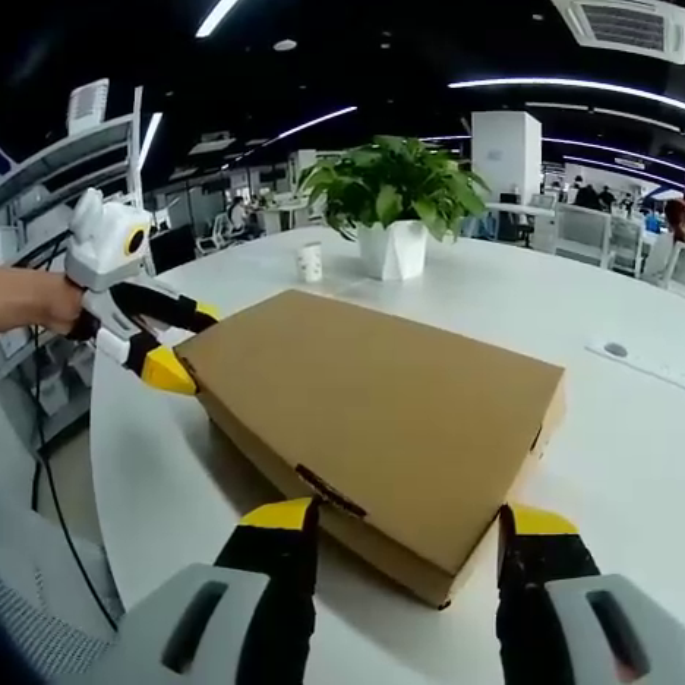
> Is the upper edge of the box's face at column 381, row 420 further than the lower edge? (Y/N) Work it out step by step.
Normal (right, down, forward): [-0.14, -0.86, -0.49]
Result: Y
